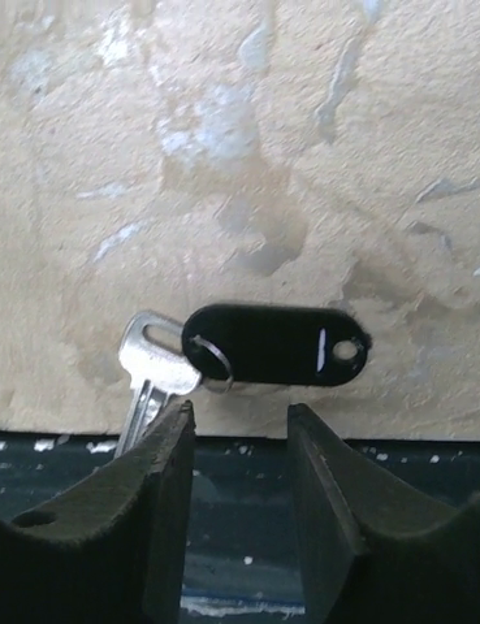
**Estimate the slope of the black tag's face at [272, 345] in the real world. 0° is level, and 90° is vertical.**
4 deg

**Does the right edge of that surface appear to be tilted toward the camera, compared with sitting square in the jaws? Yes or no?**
Yes

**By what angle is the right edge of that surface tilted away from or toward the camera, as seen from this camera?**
Toward the camera by 7 deg

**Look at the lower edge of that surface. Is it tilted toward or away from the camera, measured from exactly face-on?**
Away from the camera

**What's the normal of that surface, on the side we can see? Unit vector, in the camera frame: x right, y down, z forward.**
[-0.17, 0.33, -0.93]

